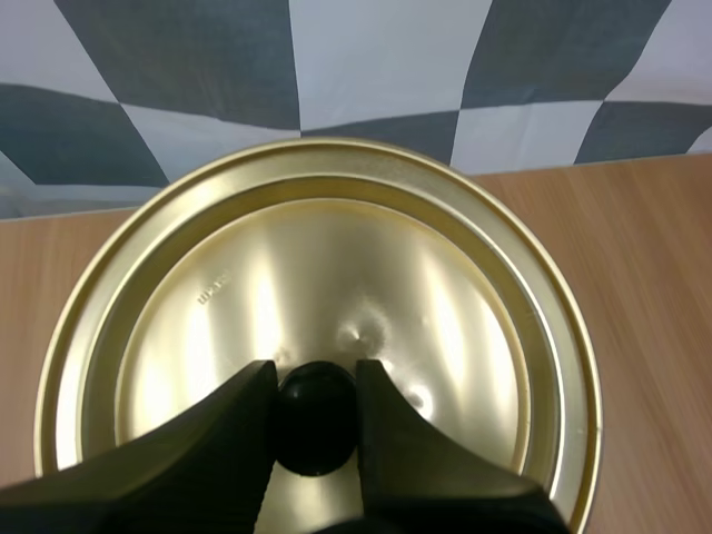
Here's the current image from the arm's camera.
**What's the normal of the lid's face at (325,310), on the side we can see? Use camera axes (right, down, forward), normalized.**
[0.01, -0.17, -0.98]

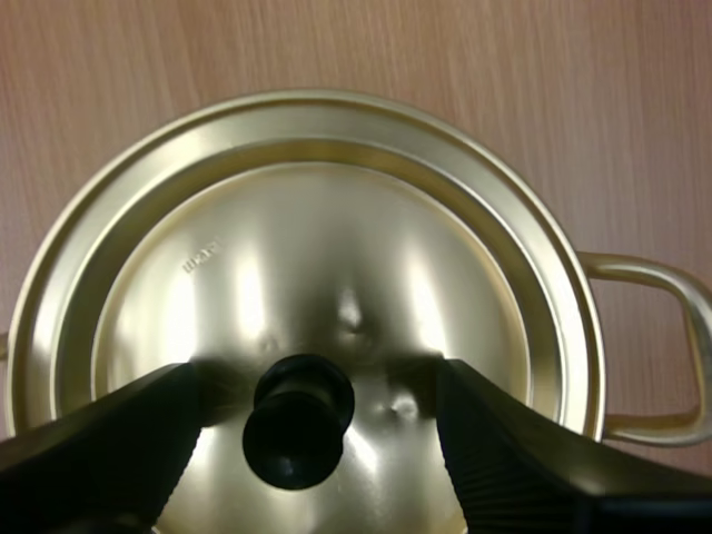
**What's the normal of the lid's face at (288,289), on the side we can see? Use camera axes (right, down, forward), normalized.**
[0.00, 0.04, -1.00]

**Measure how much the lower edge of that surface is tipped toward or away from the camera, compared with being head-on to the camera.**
5° away

